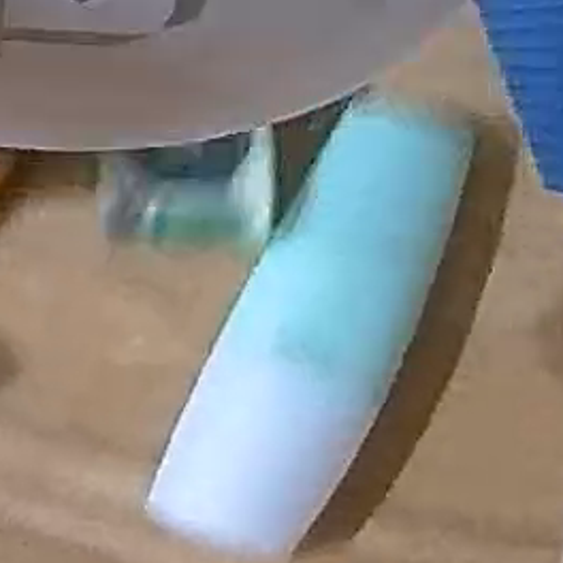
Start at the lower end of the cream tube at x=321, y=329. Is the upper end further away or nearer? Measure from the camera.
further away
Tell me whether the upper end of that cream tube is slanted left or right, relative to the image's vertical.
right
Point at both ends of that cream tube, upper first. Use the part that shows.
x=419, y=103 and x=210, y=546
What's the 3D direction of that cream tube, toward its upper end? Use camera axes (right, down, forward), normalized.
[0.38, -0.90, 0.21]
